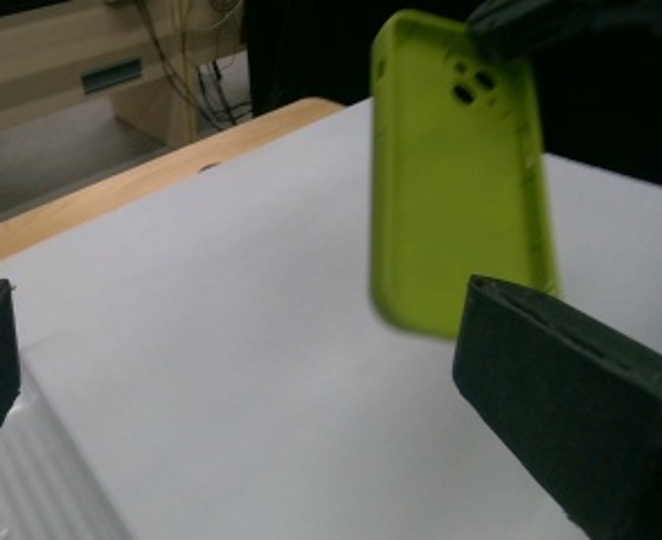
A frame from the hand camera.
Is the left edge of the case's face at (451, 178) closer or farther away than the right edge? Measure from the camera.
closer

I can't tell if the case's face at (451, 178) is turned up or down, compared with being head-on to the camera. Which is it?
up

